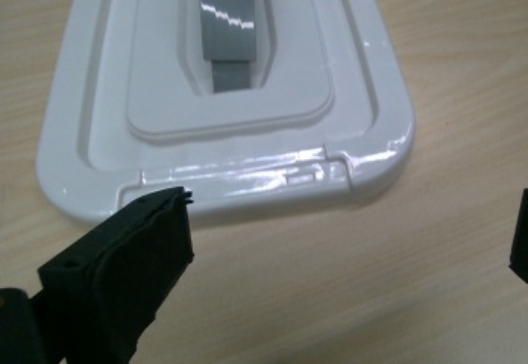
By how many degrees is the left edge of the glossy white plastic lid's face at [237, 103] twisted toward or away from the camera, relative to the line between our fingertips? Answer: 1 deg toward
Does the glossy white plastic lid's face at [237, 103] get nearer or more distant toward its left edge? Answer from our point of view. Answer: more distant
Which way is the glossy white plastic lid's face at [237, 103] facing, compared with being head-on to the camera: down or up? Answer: up
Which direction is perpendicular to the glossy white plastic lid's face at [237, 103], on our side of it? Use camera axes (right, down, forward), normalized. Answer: (-0.14, -0.47, -0.87)
